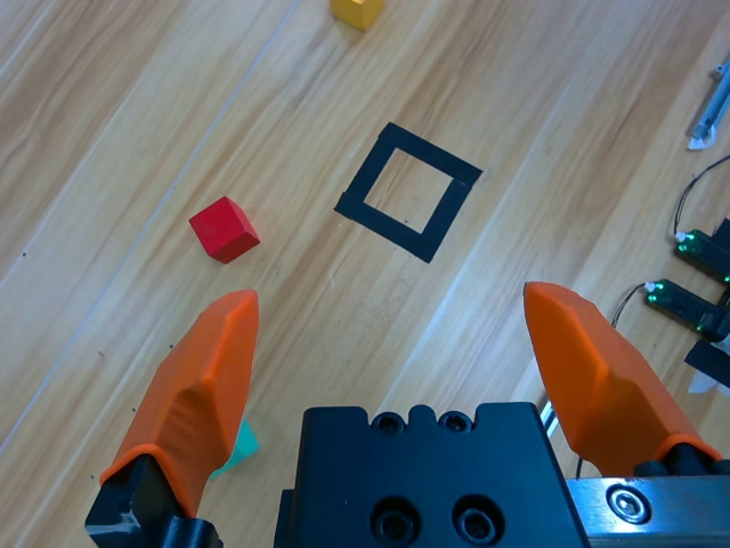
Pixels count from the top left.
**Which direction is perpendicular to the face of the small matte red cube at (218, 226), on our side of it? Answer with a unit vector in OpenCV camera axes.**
(-0.11, -0.17, -0.98)

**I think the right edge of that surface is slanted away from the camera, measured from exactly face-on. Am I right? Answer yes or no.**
No.

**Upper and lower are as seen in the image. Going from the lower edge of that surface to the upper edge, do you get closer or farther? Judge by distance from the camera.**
Farther.

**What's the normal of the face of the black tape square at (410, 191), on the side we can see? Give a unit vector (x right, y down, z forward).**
(-0.09, -0.16, -0.98)

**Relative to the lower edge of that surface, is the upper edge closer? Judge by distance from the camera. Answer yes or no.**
No.

